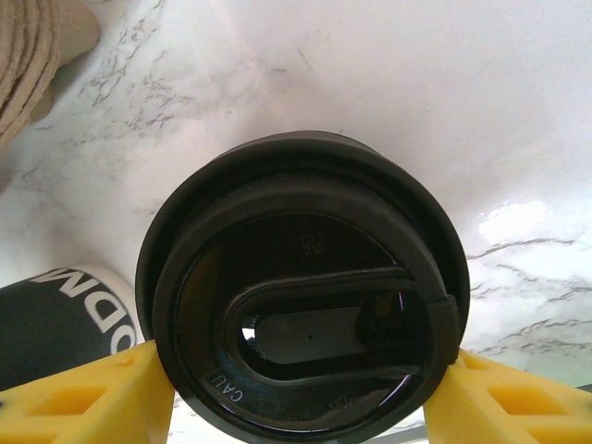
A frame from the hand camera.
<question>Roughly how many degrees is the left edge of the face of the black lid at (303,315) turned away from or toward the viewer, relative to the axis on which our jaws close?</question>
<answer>3 degrees away from the viewer</answer>
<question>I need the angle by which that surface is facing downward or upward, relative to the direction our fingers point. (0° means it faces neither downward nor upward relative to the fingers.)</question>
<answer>13 degrees upward</answer>
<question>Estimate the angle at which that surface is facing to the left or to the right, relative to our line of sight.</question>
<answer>2 degrees to the left</answer>
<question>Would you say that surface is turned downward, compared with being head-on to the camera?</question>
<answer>yes</answer>
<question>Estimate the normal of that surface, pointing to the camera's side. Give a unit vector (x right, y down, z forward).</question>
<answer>[-0.06, 0.22, -0.97]</answer>
